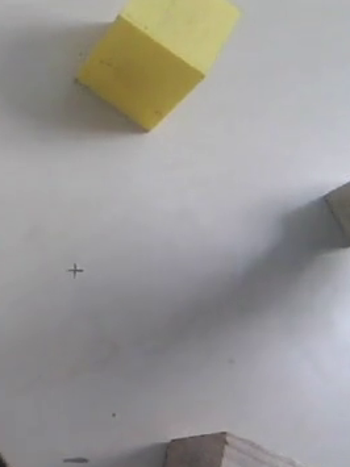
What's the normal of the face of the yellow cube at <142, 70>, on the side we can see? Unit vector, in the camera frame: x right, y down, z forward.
(-0.41, 0.71, -0.58)
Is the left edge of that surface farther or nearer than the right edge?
farther
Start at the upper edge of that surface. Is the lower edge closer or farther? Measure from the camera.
farther
